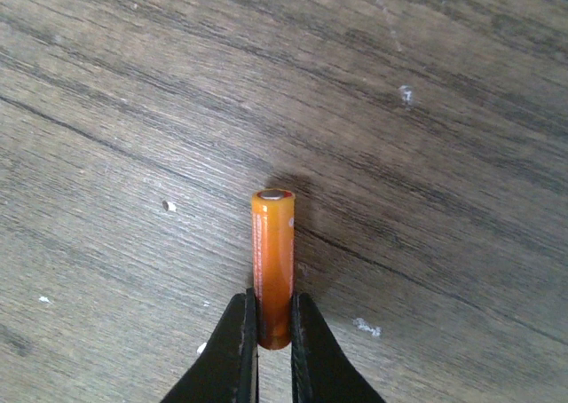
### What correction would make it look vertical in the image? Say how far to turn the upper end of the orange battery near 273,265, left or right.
0 degrees

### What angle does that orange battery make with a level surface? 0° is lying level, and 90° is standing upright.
2 degrees

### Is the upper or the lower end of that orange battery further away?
lower

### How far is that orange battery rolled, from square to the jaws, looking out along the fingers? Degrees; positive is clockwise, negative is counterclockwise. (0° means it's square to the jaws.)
0

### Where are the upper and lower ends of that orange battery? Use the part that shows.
273,189 and 274,349

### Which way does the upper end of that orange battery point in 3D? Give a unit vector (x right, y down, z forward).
x=0.00, y=-0.94, z=-0.33

